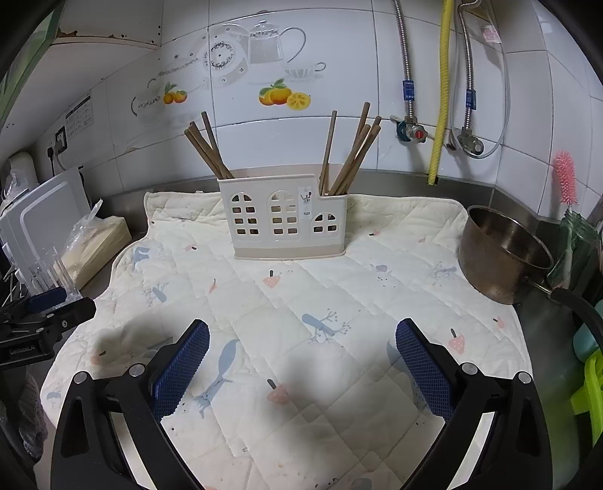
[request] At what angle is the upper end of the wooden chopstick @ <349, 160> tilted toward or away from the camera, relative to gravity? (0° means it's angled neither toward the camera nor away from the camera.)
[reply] 23 degrees toward the camera
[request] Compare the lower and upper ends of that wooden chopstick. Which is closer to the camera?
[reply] the upper end
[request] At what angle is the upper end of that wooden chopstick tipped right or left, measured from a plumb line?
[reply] 23 degrees right
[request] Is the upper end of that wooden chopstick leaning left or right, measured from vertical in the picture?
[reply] right
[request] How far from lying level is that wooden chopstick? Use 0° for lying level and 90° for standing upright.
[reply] 59 degrees
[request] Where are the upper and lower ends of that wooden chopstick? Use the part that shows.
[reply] <368, 124> and <331, 195>
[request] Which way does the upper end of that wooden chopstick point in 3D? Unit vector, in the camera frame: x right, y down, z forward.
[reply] (0.25, -0.51, -0.82)
